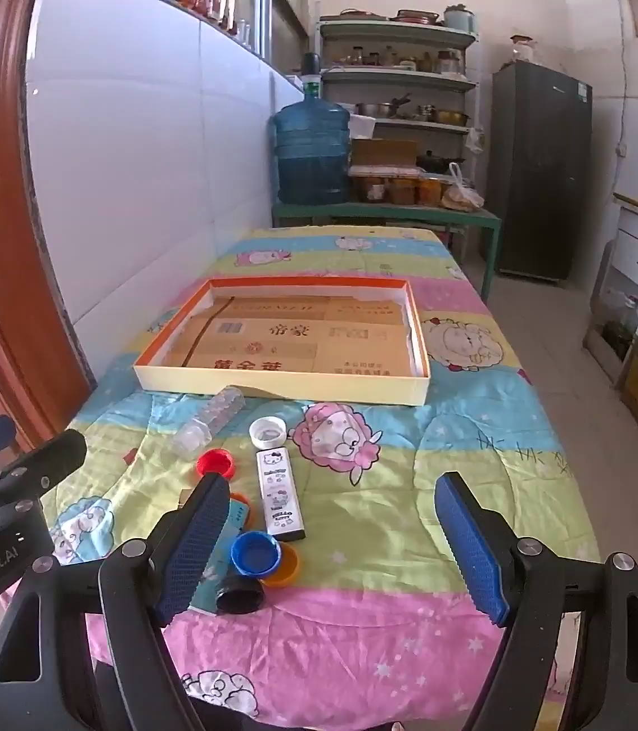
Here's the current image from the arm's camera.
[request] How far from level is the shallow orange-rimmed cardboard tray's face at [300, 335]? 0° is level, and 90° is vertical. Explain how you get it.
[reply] Normal (right, down, forward): (-0.03, -0.79, -0.61)
Up: (-0.04, -0.81, -0.59)
Result: 1°
